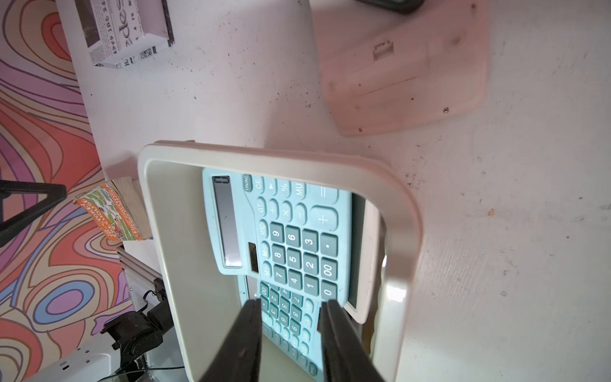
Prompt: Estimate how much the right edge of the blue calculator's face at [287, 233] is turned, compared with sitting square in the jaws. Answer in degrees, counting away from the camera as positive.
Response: -26

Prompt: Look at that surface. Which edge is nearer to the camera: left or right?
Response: right

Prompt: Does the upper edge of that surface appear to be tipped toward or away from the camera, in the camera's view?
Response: toward

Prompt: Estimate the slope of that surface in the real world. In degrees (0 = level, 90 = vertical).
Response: 2°

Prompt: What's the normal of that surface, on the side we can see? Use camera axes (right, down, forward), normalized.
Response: [-0.41, 0.29, -0.87]

